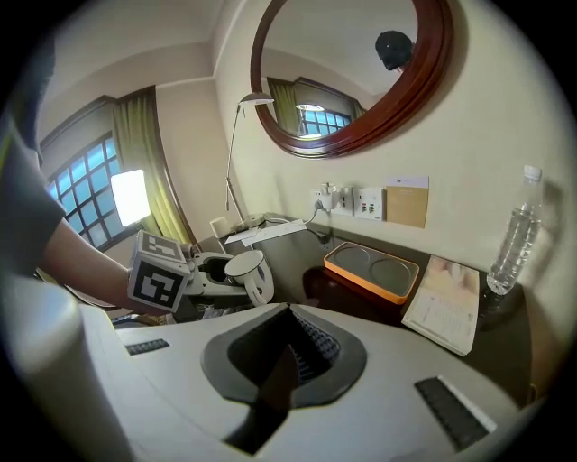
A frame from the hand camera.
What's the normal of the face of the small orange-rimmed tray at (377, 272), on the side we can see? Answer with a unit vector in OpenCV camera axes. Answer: x=-0.25, y=-0.89, z=-0.39
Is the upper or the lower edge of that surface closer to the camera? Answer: Lower
